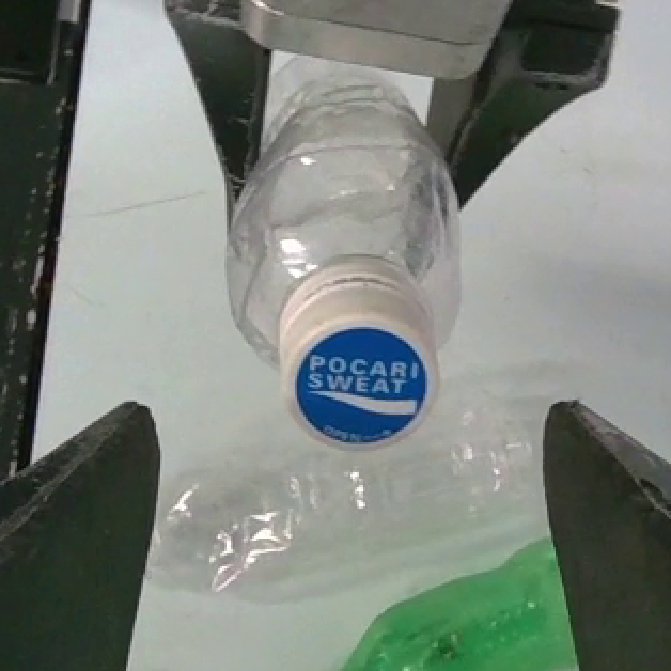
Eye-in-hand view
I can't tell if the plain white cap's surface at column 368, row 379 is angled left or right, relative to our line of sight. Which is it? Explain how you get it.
Normal (right, down, forward): (0.15, 0.38, -0.91)
Result: right
